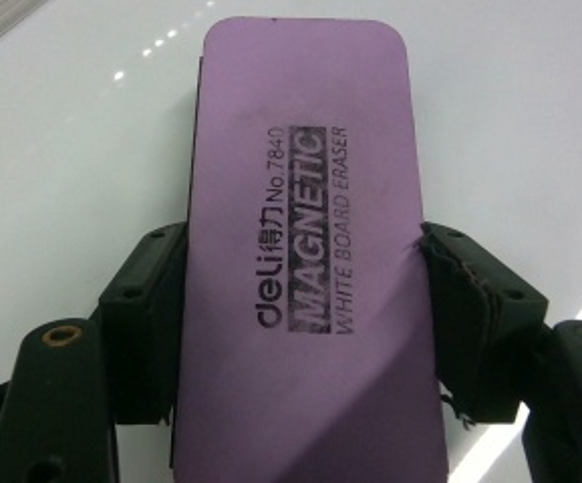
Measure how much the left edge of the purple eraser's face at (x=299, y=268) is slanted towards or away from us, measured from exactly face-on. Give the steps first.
Normal (right, down, forward): (0.09, -0.26, -0.96)
Result: Towards by 6°.
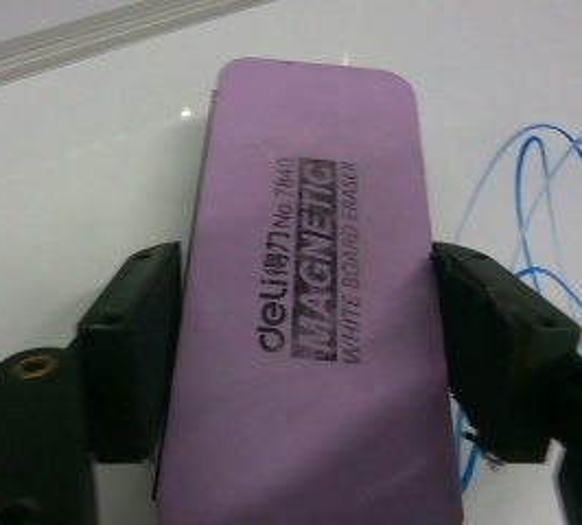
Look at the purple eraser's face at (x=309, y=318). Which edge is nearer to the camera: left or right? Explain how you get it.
Normal (right, down, forward): (0.12, -0.38, -0.92)
Result: Left.
